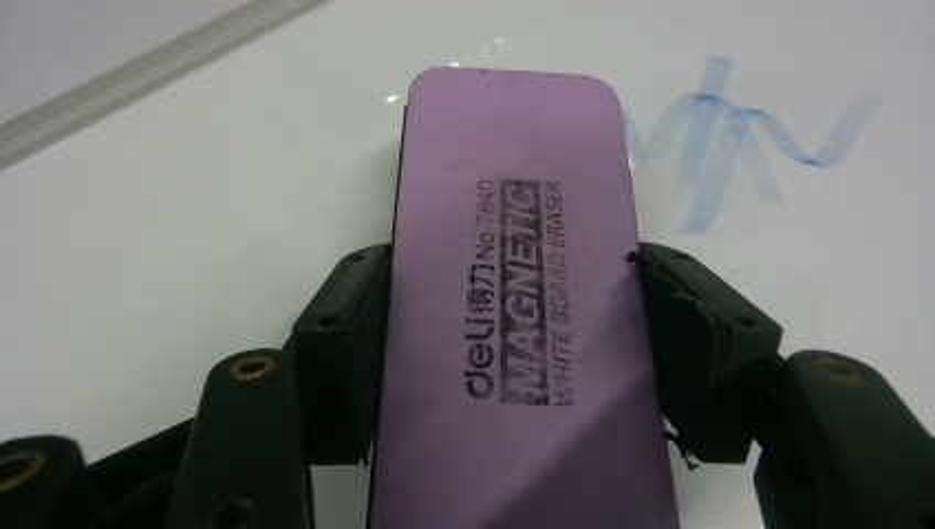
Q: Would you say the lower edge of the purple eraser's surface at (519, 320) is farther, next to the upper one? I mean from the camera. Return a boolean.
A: False
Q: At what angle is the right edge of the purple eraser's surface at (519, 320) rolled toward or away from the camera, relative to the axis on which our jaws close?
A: 3 deg away.
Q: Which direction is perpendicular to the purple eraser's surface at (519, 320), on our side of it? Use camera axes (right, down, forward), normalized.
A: x=0.05, y=-0.40, z=-0.92
